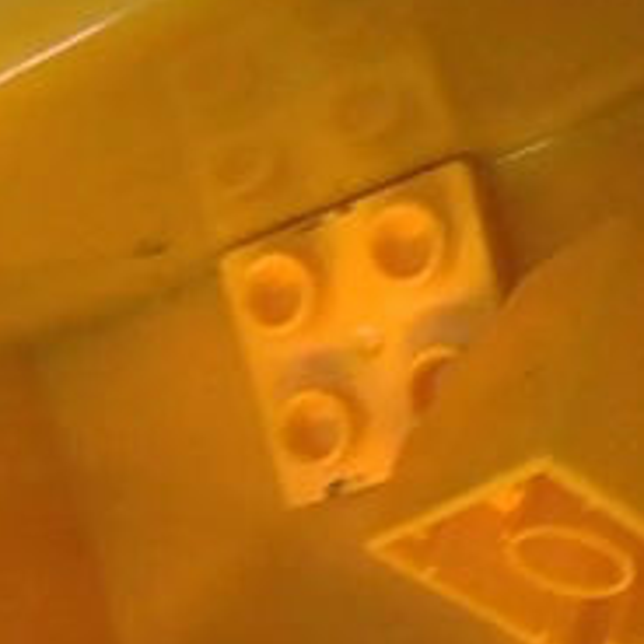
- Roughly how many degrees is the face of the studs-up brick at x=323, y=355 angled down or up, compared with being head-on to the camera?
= 0 degrees
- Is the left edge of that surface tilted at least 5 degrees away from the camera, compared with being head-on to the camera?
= yes
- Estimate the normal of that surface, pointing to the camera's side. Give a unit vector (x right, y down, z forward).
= [-0.27, -0.02, -0.96]
